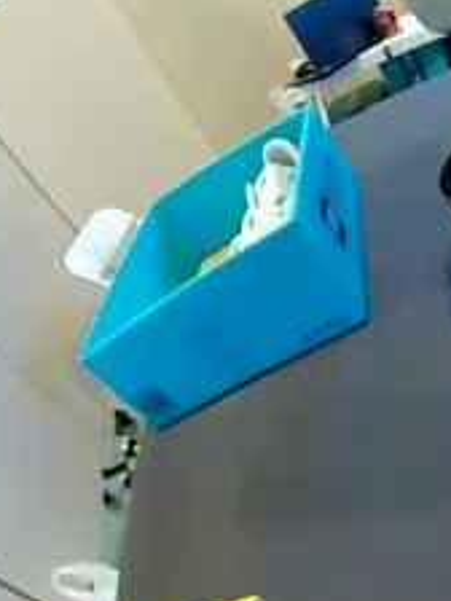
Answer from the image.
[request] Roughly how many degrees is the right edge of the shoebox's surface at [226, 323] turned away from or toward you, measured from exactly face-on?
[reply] 6 degrees toward me
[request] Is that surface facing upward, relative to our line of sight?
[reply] no
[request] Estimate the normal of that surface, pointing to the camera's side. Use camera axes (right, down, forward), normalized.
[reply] (-0.09, 0.60, -0.79)
